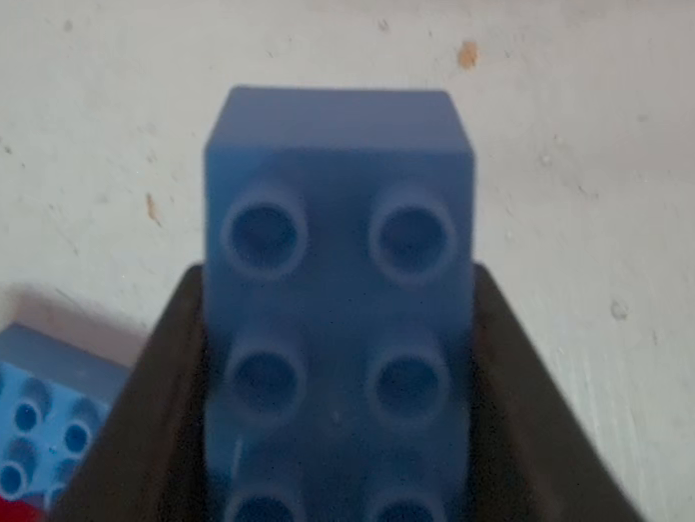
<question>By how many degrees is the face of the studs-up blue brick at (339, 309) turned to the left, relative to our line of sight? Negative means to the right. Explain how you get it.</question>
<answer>Normal (right, down, forward): [-0.02, 0.50, -0.87]
Result: 2</answer>
